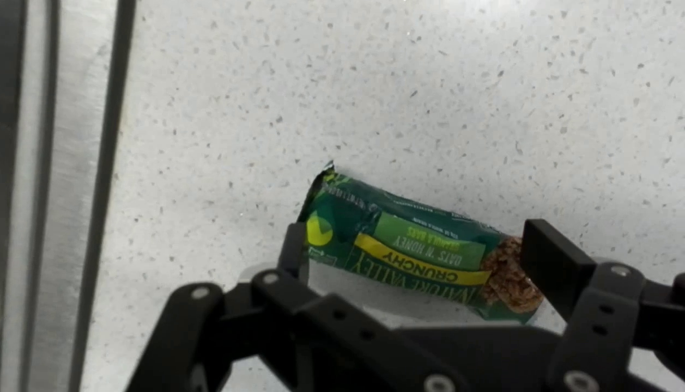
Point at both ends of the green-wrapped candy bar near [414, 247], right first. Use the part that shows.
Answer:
[544, 291] and [301, 209]
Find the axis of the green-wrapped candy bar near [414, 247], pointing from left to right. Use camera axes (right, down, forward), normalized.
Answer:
x=0.94, y=0.32, z=0.12
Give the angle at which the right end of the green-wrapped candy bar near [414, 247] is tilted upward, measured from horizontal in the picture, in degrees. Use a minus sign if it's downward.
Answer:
-19
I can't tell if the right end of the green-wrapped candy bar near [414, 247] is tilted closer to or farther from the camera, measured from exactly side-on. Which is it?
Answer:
Farther from the camera
